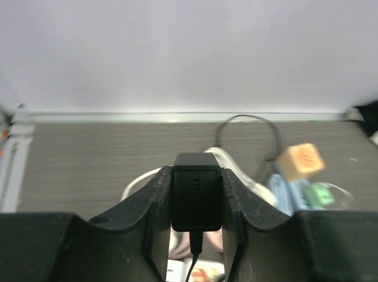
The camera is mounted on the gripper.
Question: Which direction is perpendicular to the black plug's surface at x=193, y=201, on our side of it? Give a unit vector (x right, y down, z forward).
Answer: (-0.02, 0.12, -0.99)

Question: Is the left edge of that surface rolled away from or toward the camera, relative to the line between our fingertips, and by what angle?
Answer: Toward by 1°.

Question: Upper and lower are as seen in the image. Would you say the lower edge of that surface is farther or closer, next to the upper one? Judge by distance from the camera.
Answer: Farther.

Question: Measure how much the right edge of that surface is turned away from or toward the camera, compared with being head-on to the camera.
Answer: 0°.

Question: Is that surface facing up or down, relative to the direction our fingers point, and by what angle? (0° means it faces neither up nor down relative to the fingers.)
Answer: Up by 43°.

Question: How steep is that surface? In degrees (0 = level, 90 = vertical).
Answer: 37°.

